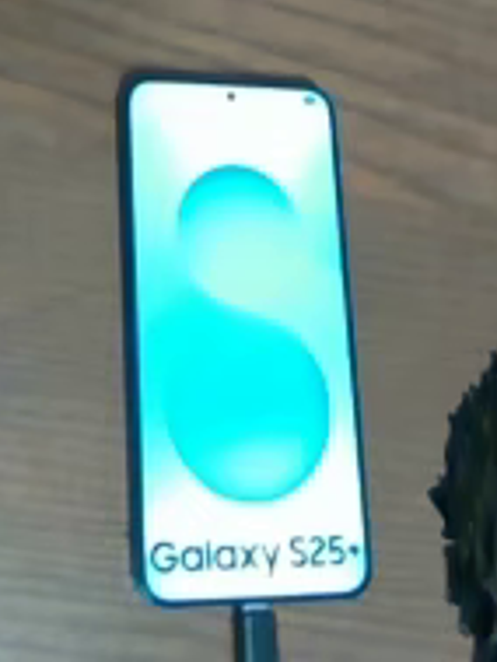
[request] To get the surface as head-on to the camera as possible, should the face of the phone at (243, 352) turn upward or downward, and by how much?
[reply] Turn it downward by 1°
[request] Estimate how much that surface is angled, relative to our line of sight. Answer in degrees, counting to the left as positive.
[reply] -27
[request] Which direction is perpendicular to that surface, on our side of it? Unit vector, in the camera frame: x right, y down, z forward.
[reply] [0.46, -0.03, -0.89]
